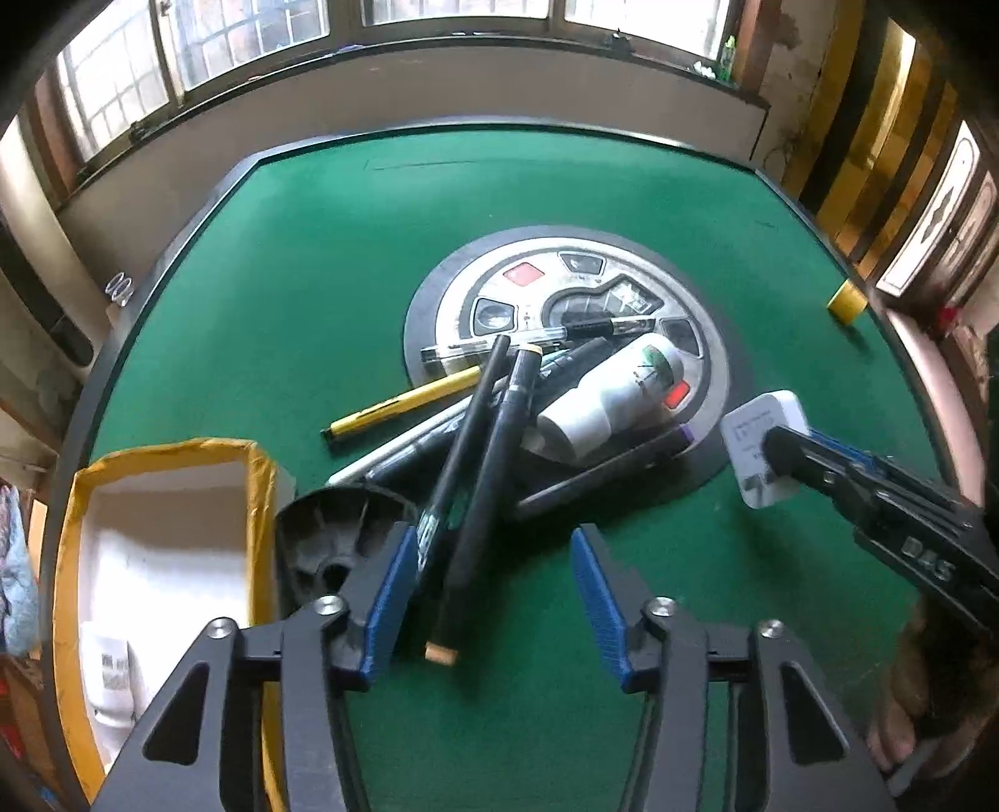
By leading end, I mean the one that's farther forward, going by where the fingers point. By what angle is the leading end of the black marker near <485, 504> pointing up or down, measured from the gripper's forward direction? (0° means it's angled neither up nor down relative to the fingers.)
up by 49°
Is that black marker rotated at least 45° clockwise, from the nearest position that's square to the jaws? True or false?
false
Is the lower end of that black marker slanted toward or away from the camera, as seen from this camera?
toward
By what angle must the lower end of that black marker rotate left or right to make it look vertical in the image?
turn it right by 17°
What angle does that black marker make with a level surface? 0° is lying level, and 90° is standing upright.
1°
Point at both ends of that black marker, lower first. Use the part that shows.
<435, 662> and <534, 345>
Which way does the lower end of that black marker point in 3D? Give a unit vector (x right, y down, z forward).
x=-0.27, y=0.83, z=-0.48
